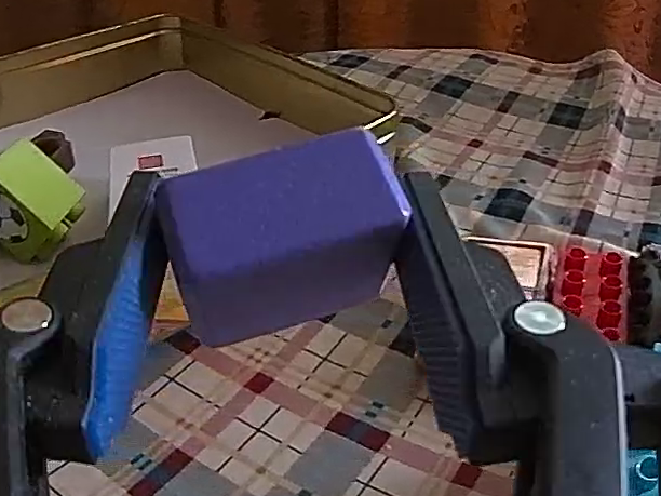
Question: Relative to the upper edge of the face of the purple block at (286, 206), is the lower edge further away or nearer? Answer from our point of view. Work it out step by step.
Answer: Normal (right, down, forward): [0.05, -0.47, -0.88]
Result: nearer

